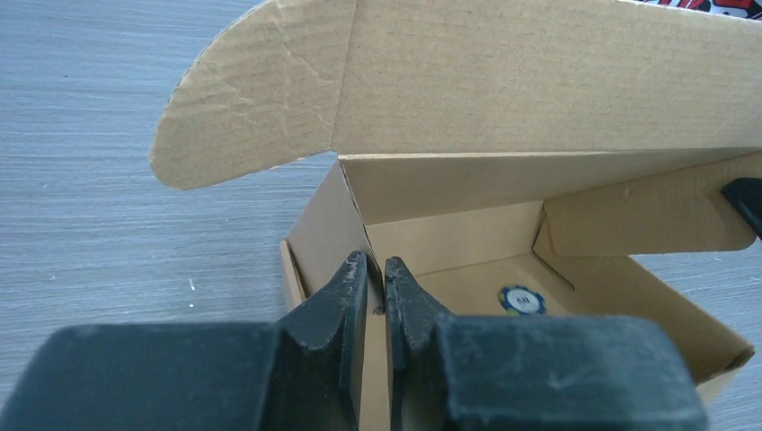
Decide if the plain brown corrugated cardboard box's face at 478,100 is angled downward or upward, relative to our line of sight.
down
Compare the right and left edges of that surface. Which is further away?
right
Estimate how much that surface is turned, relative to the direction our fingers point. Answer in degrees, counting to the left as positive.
-18
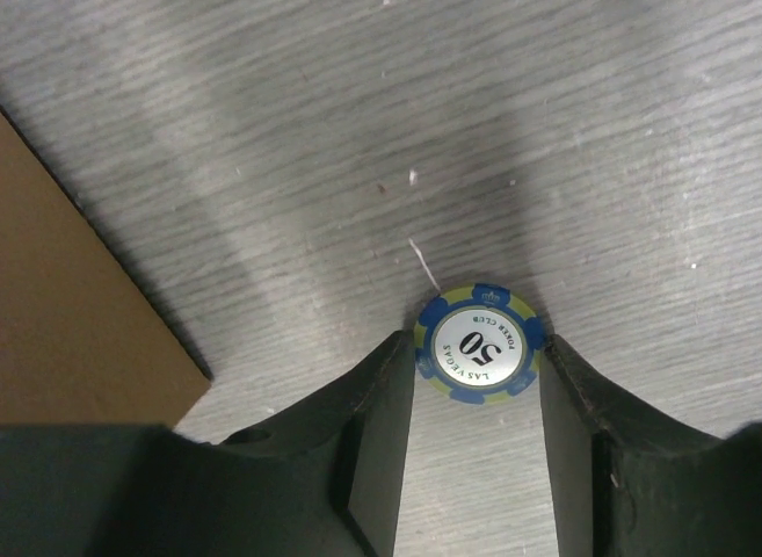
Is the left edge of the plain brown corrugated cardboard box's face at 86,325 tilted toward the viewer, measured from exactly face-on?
yes
